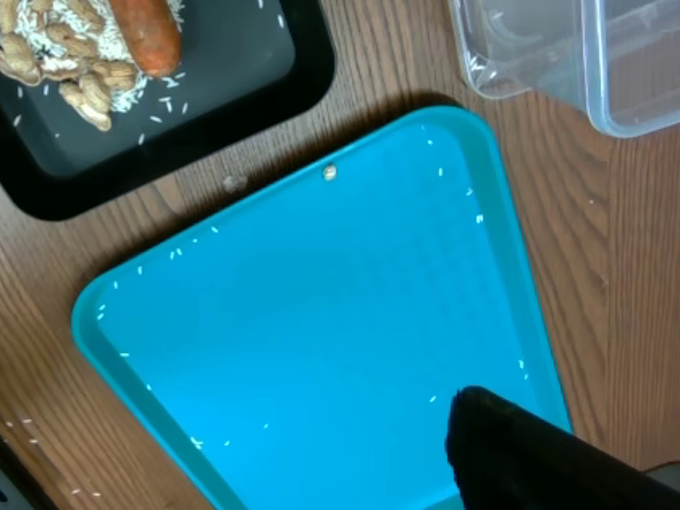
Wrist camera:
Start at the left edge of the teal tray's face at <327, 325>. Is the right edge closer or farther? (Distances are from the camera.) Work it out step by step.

Normal (right, down, forward): [0.33, 0.50, -0.80]
Result: Farther.

